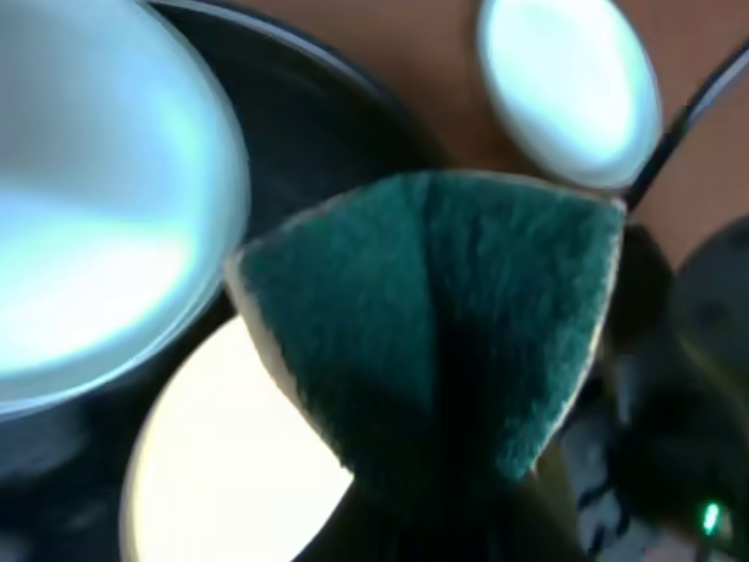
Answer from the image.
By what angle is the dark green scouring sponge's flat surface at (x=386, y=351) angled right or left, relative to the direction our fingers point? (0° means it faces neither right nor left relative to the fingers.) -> right by 8°
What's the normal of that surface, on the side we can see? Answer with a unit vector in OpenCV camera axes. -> [-0.01, -0.26, -0.97]
